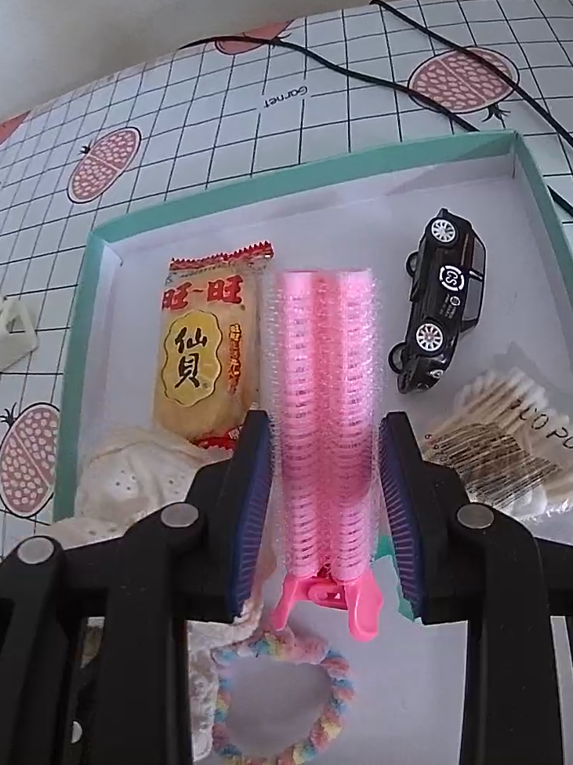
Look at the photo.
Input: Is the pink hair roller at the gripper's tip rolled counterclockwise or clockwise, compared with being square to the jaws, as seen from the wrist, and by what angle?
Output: 3° counterclockwise.
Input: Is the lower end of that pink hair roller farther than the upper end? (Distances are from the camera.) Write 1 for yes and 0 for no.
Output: 1
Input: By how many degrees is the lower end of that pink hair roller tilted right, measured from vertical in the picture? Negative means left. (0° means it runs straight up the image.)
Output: 2
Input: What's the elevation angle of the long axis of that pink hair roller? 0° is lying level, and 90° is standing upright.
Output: 35°.
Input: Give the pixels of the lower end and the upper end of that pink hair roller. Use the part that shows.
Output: x=334, y=642 and x=319, y=271
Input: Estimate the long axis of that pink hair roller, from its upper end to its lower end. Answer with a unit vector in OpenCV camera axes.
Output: x=0.06, y=0.94, z=0.33
